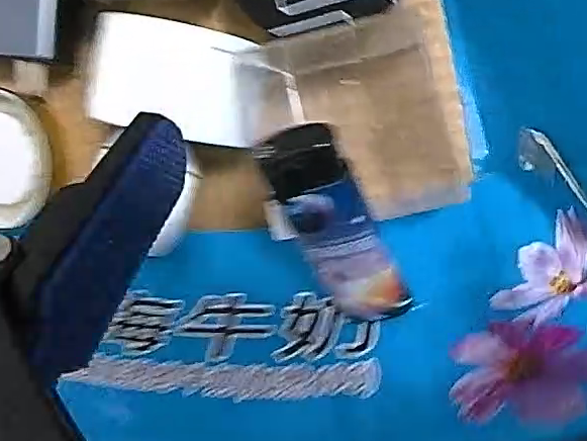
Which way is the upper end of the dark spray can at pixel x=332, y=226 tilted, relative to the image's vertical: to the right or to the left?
To the left
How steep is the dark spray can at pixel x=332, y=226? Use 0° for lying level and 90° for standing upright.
32 degrees
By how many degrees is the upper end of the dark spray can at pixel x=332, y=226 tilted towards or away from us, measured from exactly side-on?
43 degrees towards us
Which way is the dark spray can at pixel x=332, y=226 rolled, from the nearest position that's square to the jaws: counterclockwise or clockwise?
Counterclockwise
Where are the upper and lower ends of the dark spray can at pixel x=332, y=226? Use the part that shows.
x=287, y=128 and x=381, y=322
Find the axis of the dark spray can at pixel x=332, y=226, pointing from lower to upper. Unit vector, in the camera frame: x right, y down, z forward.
x=-0.34, y=-0.69, z=-0.63
